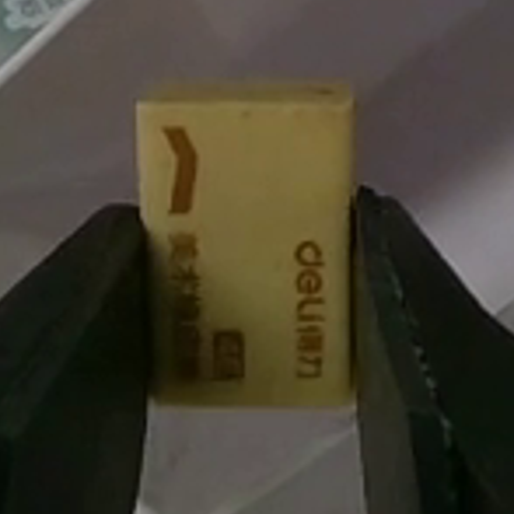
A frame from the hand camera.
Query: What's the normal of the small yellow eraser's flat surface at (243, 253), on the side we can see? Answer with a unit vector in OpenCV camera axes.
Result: (-0.01, 0.26, -0.96)
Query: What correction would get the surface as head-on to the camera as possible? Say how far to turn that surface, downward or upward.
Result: Turn it 15° up.
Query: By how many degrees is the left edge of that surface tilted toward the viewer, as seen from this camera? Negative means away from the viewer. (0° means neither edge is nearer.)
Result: -1
